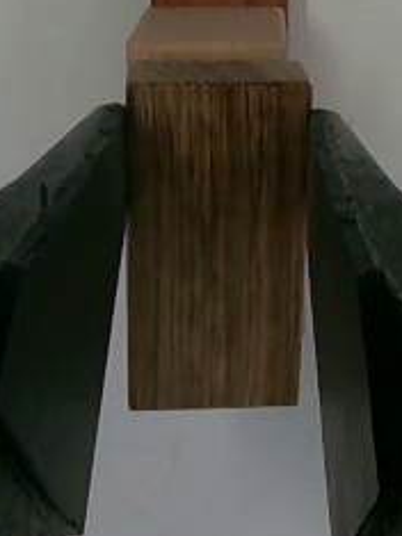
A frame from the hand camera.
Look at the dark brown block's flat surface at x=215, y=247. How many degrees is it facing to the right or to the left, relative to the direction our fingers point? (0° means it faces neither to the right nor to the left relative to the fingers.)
5 deg right.
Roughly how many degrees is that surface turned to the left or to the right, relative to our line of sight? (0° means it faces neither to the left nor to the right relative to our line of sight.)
2 deg right.
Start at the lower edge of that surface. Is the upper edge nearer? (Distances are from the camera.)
Yes.
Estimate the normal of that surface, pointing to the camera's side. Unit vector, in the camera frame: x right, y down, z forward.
[0.01, 0.46, -0.89]
